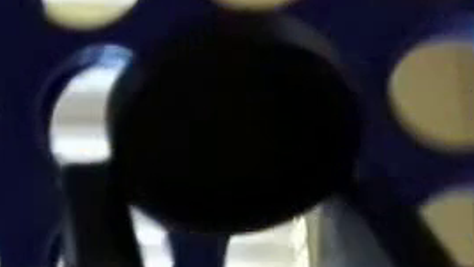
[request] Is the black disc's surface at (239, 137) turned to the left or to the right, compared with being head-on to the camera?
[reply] right
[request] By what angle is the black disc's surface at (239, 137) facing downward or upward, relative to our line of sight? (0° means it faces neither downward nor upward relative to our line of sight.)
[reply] down by 27°
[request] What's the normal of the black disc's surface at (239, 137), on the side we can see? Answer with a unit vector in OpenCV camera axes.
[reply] [0.28, 0.43, -0.86]
